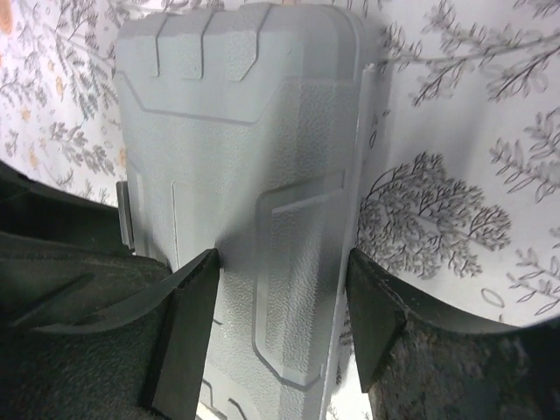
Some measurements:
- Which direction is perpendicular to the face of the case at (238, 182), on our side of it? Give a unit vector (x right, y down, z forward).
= [-0.56, 0.25, -0.79]
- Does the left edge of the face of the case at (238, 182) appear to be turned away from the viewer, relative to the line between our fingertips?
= yes
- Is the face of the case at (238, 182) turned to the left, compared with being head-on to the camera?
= yes
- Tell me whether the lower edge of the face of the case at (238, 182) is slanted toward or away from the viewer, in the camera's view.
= away from the viewer
